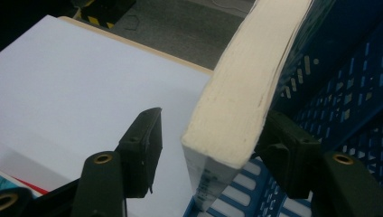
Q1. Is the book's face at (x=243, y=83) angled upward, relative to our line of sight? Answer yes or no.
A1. yes

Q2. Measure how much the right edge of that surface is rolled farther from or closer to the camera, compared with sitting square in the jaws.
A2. 4° closer

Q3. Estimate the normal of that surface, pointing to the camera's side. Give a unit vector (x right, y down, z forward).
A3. [-0.05, -0.48, -0.87]

